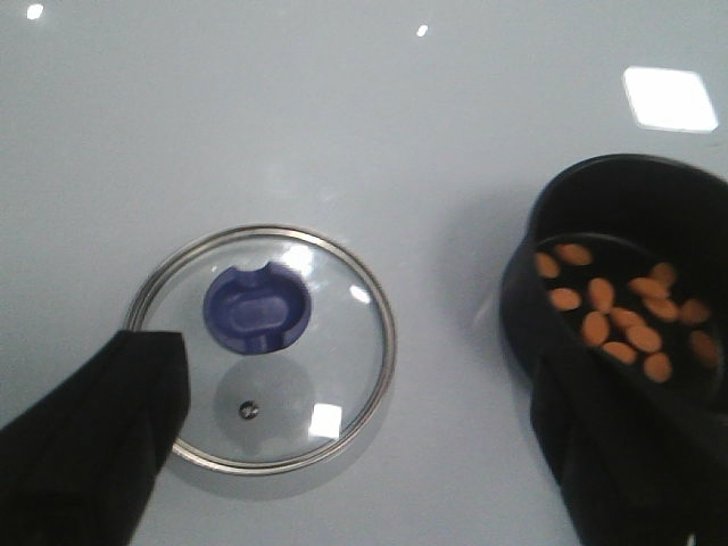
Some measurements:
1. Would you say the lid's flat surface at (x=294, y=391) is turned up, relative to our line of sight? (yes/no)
Yes
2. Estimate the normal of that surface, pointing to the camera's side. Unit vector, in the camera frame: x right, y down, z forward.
[0.10, -0.46, -0.88]
